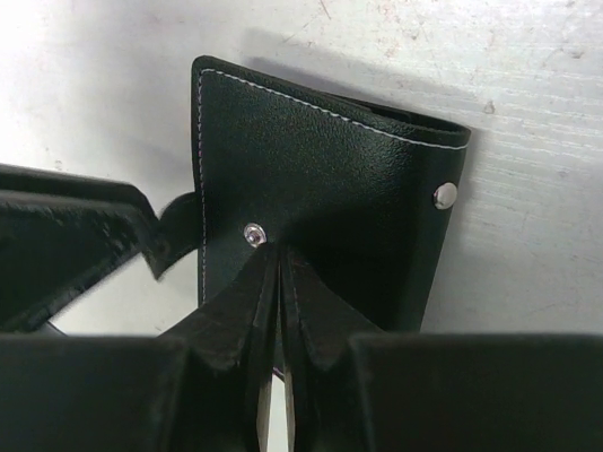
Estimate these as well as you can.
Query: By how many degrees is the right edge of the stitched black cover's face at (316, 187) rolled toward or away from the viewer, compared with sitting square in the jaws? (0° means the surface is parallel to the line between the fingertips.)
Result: 36° toward
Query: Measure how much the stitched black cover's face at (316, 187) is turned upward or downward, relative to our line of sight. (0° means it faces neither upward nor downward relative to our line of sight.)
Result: 22° down
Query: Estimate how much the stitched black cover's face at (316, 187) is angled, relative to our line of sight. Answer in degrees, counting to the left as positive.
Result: 35
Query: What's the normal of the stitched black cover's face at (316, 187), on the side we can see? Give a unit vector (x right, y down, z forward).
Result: (-0.57, 0.37, -0.73)
